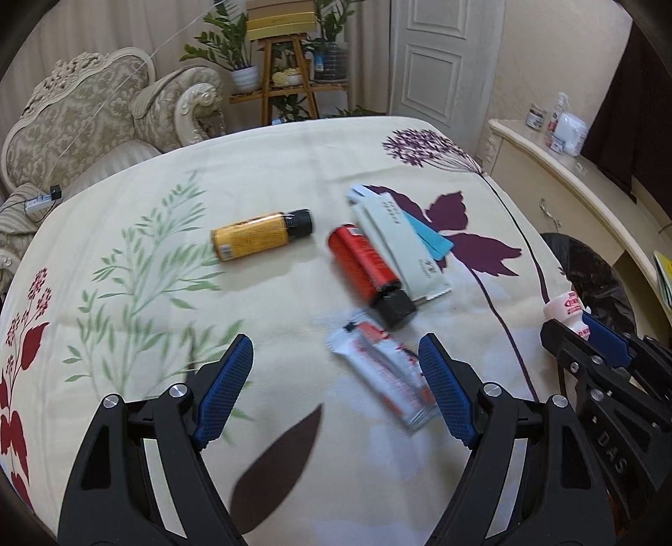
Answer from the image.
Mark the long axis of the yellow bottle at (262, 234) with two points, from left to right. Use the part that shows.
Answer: (214, 249) and (312, 220)
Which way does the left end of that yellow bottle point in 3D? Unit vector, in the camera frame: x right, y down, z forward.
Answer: x=-0.92, y=0.29, z=-0.25
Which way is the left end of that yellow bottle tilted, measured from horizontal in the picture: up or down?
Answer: Down
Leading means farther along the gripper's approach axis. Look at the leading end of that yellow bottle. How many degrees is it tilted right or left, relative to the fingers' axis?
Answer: 71 deg right
